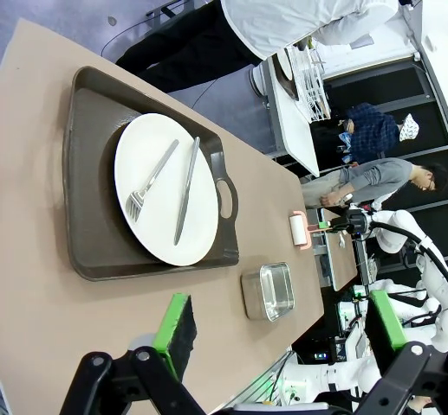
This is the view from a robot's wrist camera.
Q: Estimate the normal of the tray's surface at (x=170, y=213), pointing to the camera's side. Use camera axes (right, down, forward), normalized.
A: (0.81, -0.22, -0.55)
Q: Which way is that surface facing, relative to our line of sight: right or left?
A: Right.
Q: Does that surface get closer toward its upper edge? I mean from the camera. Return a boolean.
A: False
